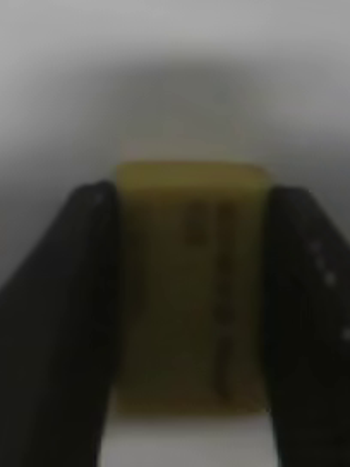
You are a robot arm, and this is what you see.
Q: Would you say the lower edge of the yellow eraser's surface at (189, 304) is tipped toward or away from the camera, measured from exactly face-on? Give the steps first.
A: Normal (right, down, forward): (0.06, 0.21, -0.97)
Result: away
